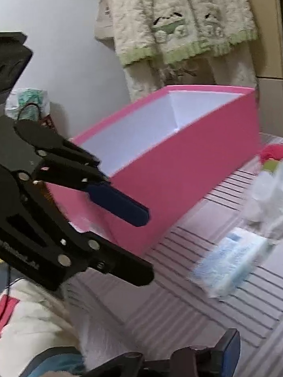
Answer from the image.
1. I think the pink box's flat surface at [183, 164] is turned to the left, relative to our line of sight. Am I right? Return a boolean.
False
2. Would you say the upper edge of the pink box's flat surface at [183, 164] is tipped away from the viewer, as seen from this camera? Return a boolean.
False
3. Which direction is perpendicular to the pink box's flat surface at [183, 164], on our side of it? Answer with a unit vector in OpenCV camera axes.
[0.58, 0.23, -0.78]
